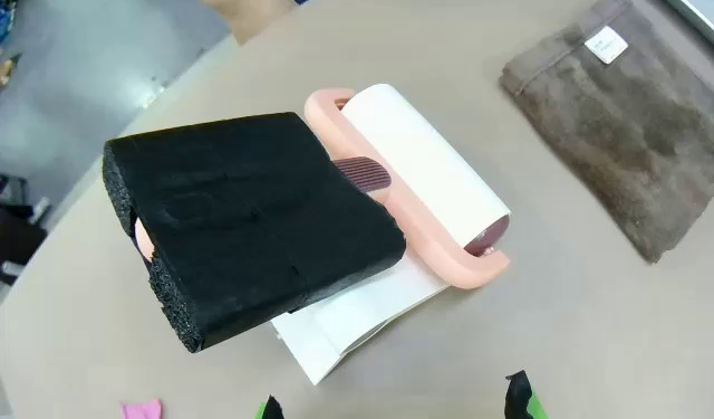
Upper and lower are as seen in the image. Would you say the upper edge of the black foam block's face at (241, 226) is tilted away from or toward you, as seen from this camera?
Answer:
away
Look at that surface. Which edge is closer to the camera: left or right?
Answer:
left
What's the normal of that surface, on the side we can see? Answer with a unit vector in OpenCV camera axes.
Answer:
(0.45, -0.61, -0.65)
